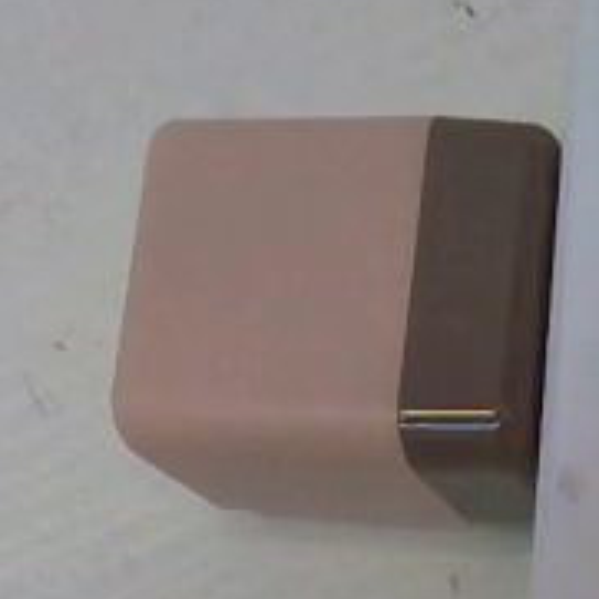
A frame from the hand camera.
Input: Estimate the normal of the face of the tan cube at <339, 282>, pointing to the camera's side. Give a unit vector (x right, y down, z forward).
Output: x=-0.44, y=-0.40, z=-0.81
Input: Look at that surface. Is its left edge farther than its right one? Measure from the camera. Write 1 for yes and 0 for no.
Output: 1
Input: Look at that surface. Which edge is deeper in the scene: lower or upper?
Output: Upper.
